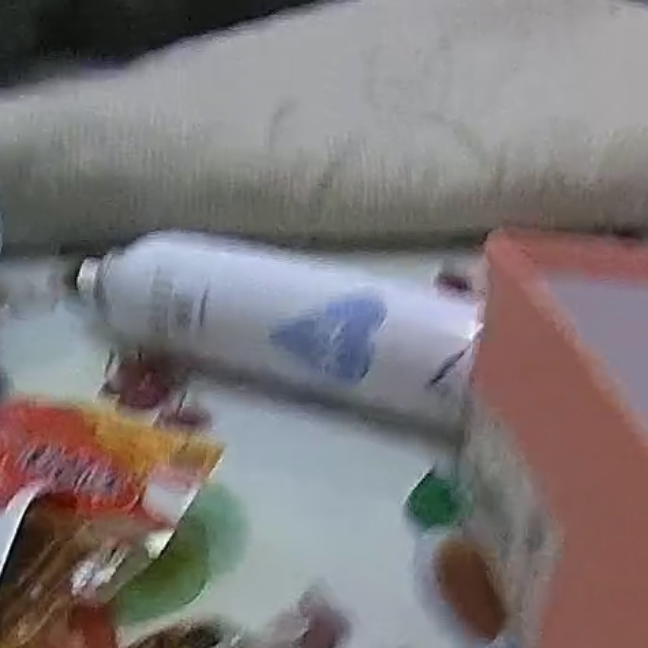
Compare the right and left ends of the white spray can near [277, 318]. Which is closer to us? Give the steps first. Ends: left [76, 275]; right [473, 375]
Axis, right to left (right, down, forward): [-0.93, -0.22, 0.29]
Result: Right.
